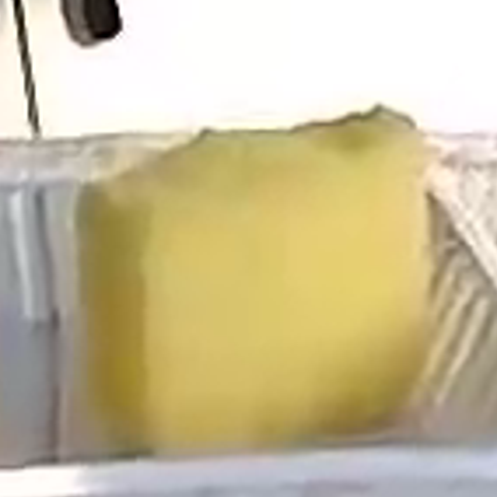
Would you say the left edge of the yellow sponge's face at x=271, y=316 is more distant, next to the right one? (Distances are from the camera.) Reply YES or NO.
NO
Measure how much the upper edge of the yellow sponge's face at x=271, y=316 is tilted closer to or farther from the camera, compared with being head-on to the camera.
16 degrees closer to the camera
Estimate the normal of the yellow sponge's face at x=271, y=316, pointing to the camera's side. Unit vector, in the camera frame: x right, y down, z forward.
(0.47, 0.22, -0.85)
